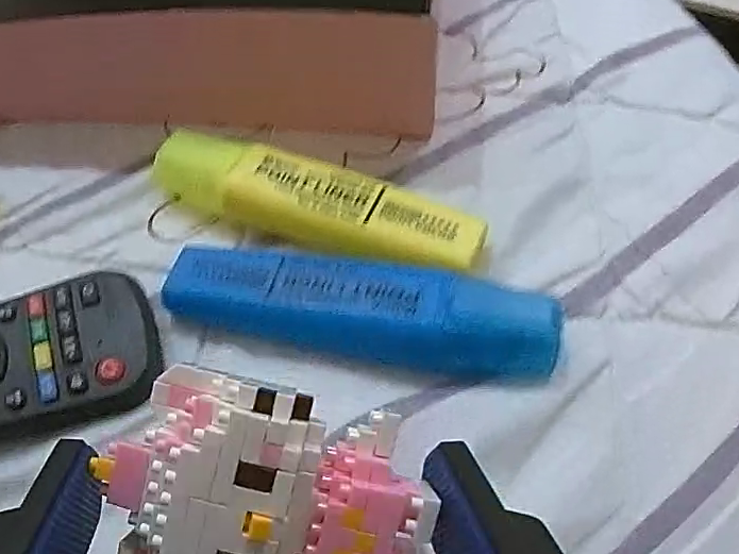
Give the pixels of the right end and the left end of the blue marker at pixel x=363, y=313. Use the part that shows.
x=563, y=345 and x=161, y=281
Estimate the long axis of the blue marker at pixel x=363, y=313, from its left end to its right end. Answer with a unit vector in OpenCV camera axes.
(0.98, 0.14, -0.16)
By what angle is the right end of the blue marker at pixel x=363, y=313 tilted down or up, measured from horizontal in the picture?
Down by 9°.
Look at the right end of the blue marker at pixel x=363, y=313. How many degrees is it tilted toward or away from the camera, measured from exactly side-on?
Toward the camera by 10°.
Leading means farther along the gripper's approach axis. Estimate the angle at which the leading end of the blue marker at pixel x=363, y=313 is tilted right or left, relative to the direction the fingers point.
Left by 69°.
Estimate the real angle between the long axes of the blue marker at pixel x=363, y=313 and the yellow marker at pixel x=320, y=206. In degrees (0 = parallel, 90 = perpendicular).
10°.
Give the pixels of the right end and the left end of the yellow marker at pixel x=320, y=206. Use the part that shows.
x=487, y=255 and x=151, y=161
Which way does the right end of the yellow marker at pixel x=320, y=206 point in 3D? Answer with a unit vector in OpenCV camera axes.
(0.93, 0.29, -0.23)
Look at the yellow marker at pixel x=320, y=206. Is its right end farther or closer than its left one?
Closer.
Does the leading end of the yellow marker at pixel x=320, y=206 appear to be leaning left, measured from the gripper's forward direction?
Yes.
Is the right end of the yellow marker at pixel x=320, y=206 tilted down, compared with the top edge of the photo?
Yes.
